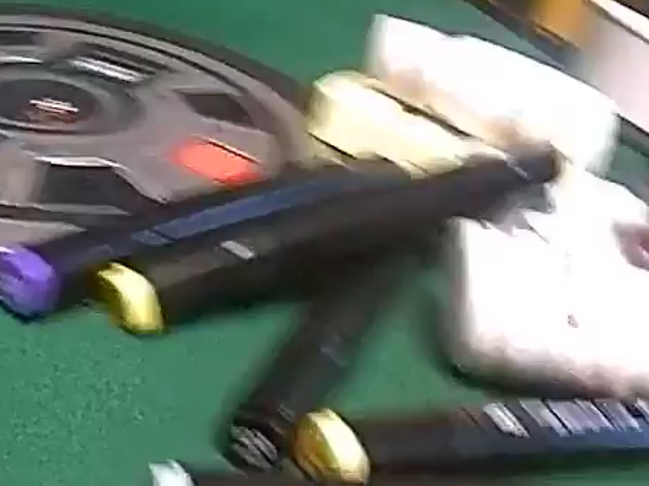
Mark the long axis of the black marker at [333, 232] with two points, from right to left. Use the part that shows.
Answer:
[561, 161] and [104, 318]
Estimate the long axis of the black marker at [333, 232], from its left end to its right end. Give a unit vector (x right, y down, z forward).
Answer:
x=0.70, y=-0.27, z=0.66
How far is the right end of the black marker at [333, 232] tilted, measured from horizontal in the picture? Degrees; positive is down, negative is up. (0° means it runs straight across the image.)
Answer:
-19
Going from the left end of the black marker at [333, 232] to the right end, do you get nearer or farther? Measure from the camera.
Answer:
Farther
